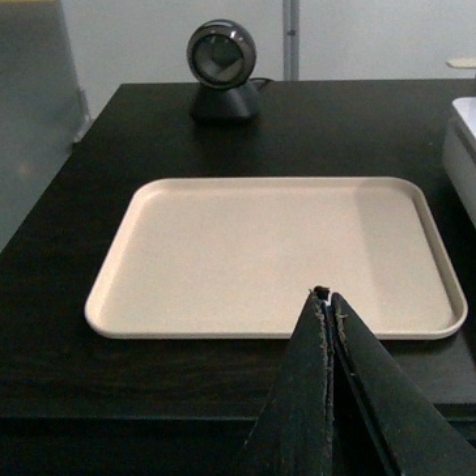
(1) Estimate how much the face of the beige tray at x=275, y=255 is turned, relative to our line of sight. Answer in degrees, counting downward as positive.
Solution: -50
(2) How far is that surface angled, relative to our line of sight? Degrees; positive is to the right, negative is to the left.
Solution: -4
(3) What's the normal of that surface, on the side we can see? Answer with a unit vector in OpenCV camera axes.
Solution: (-0.08, -0.79, -0.61)
